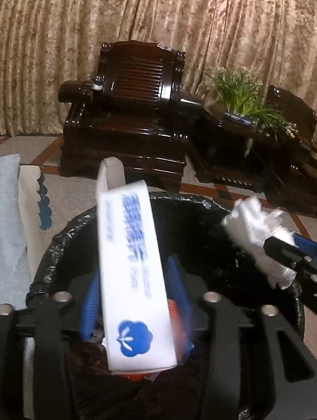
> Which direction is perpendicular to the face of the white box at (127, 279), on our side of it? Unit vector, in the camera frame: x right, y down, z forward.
x=-0.20, y=-0.51, z=-0.83
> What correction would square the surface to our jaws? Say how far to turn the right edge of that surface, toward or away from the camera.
Turn it 18° away from the camera.
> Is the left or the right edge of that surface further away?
Left.
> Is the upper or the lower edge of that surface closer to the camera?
Lower.
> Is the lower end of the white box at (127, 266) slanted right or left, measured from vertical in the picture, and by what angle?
7° right.
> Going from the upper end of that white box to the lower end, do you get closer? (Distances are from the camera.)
Yes.
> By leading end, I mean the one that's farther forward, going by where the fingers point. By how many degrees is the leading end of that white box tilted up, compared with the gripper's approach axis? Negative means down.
40
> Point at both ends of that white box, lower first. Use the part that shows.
(142, 373) and (117, 157)
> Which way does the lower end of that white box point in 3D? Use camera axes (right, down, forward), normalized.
x=0.18, y=0.81, z=-0.56
